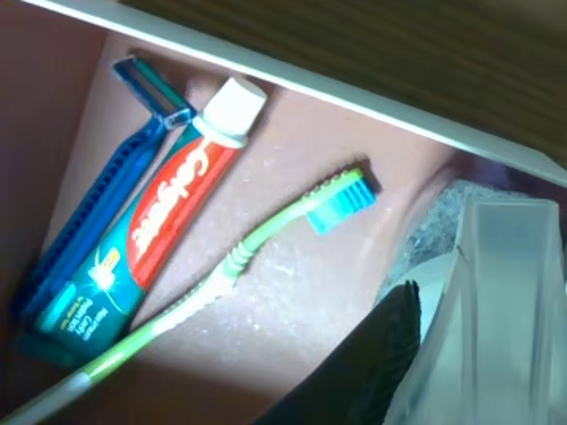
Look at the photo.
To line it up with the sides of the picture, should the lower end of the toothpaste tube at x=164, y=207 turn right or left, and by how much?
turn it 36 deg right
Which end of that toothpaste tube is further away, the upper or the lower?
the lower end
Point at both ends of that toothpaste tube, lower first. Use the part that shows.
x=52, y=361 and x=253, y=85
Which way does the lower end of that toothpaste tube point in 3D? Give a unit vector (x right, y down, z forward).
x=-0.52, y=0.75, z=0.42
